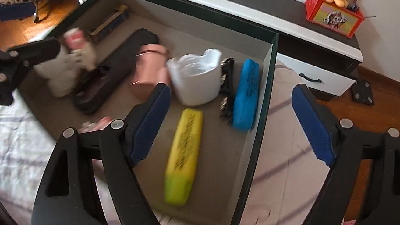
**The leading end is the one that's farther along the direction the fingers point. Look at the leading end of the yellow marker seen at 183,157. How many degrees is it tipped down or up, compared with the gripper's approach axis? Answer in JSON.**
{"direction": "up", "degrees": 24}

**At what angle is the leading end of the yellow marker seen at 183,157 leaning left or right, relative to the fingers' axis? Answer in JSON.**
{"direction": "right", "degrees": 4}

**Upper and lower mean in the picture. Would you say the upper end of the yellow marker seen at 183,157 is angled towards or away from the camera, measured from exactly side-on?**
away

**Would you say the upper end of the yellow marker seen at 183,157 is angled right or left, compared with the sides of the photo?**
right

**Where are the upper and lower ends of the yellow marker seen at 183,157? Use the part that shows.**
192,108 and 175,205

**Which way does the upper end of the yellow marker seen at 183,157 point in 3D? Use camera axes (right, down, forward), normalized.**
[0.16, -0.88, 0.45]

